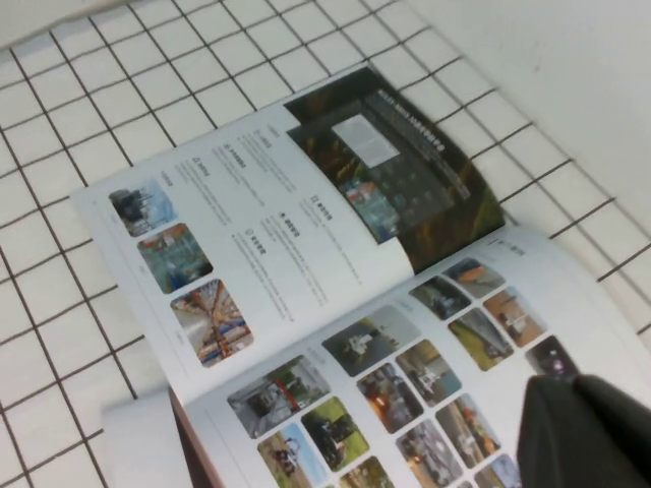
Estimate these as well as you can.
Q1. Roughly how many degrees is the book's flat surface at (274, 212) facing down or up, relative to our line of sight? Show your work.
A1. Normal (right, down, forward): [-0.02, -0.59, -0.81]
Result: Up by 39°.

